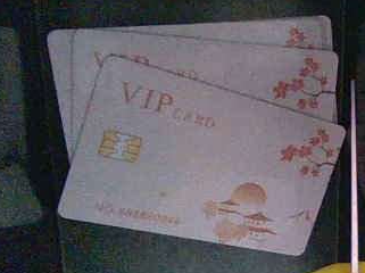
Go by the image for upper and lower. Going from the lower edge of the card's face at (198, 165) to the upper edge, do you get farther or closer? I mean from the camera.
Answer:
Closer
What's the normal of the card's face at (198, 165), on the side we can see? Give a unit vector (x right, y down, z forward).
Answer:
x=0.03, y=0.23, z=-0.97
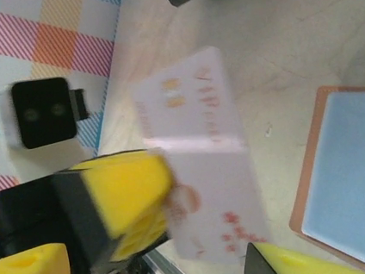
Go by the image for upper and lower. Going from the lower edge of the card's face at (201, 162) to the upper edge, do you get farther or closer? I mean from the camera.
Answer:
Closer
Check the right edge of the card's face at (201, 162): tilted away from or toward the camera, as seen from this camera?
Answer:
Toward
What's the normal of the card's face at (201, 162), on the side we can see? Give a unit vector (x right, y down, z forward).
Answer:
x=-0.66, y=0.20, z=-0.72
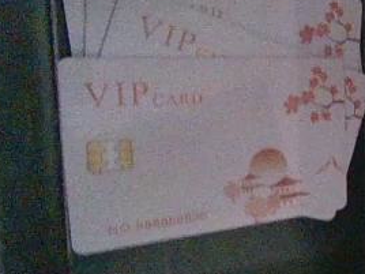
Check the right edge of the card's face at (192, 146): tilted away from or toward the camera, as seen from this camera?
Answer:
Away
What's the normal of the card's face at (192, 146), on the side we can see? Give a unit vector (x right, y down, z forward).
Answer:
x=0.20, y=0.10, z=-0.98
